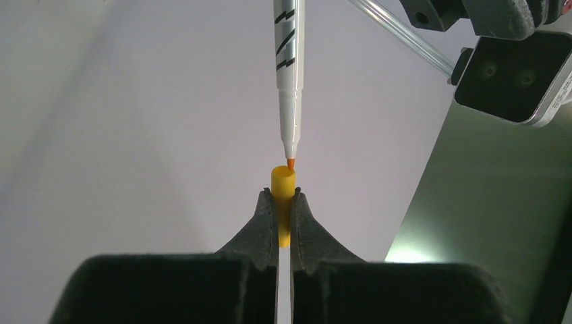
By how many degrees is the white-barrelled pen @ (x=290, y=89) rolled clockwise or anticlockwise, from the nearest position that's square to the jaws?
1° anticlockwise.
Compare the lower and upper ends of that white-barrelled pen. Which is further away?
Lower.
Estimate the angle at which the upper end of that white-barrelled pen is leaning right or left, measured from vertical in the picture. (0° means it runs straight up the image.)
0°.
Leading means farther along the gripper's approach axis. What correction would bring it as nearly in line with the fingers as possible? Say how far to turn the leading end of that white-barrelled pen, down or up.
Turn it 74° down.
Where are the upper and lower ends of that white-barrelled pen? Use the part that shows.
(x=289, y=0) and (x=290, y=169)
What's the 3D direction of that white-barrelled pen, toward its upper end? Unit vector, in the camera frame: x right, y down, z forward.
x=-0.01, y=-0.82, z=-0.57
